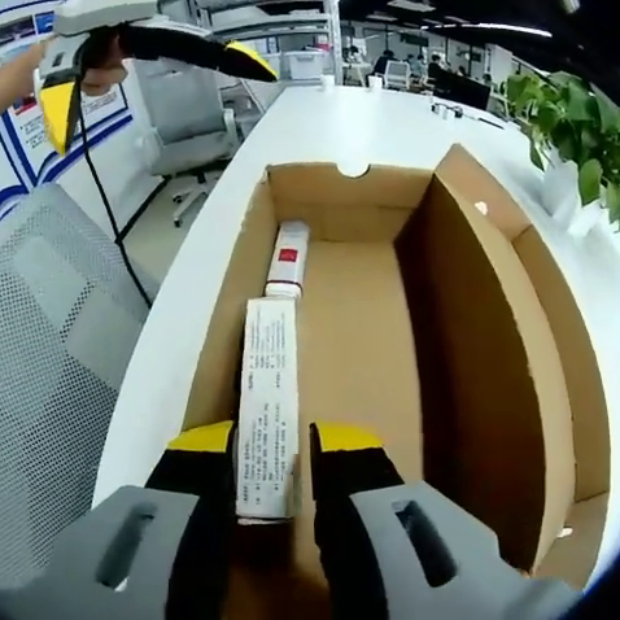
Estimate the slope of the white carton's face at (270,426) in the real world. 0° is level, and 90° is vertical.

8°.

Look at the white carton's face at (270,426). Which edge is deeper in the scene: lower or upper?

The upper edge.

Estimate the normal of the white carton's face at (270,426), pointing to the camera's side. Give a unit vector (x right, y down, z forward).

[0.11, -0.61, -0.78]

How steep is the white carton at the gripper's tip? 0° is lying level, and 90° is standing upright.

1°.

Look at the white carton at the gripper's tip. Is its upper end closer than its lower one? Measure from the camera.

No.

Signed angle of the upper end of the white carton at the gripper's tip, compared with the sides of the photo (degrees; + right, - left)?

2

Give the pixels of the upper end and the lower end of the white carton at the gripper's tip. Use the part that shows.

(272,298) and (264,519)

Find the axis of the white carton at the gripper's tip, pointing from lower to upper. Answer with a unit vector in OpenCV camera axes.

[-0.06, -0.79, 0.61]

